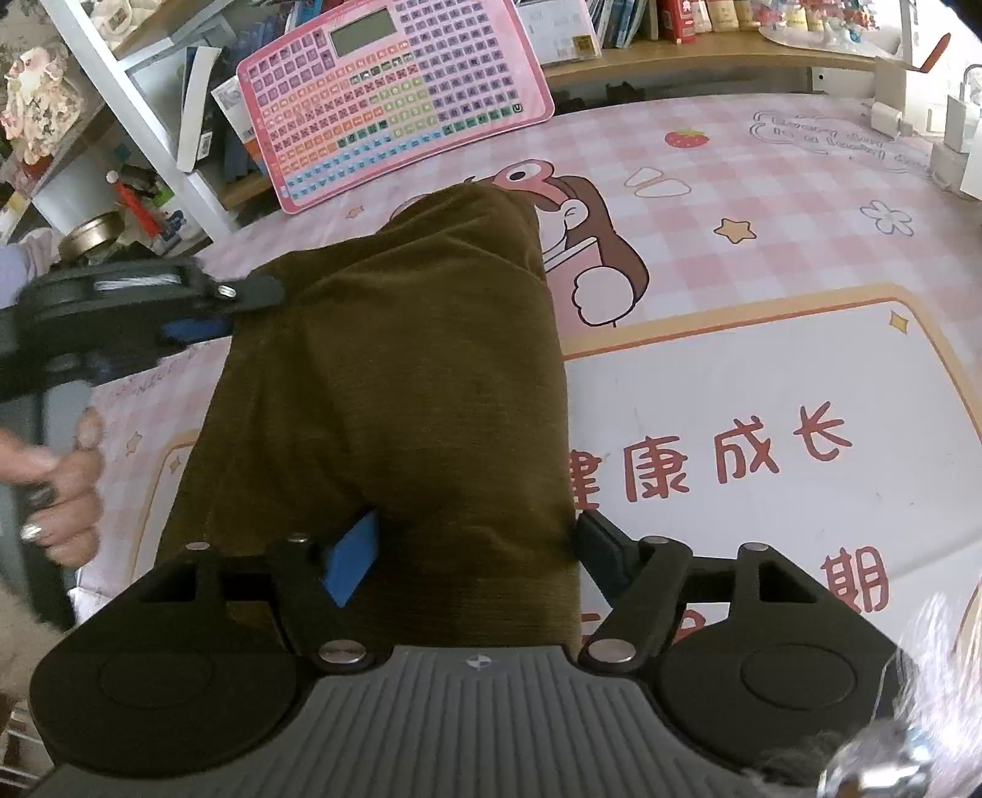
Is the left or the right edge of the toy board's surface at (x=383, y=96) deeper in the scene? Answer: left
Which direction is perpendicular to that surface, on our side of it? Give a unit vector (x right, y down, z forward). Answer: [-0.09, 0.45, -0.89]
